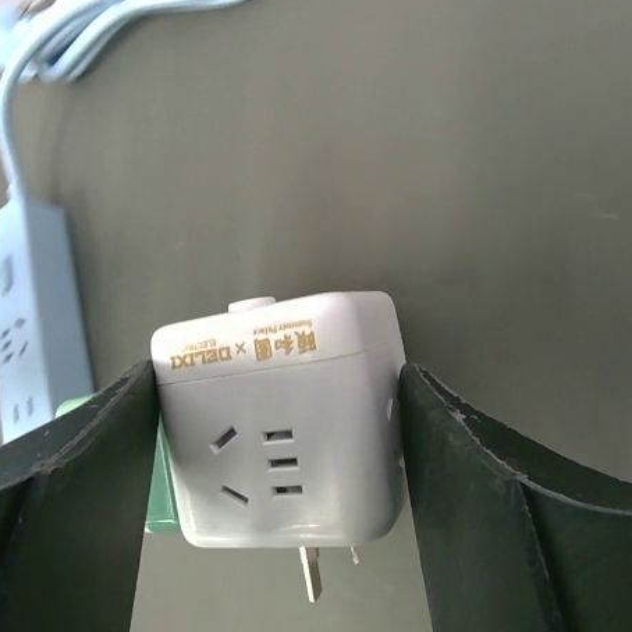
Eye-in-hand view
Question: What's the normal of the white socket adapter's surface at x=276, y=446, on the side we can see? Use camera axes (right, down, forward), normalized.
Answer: x=-0.27, y=0.13, z=-0.95

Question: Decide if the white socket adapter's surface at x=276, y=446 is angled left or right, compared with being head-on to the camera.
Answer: Left.

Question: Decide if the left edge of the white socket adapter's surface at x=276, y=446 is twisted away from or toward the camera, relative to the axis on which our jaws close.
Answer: Away.

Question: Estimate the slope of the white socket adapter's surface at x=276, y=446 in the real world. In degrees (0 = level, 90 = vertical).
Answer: 21 degrees.

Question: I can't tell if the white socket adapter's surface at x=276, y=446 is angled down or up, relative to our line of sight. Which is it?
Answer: Down.

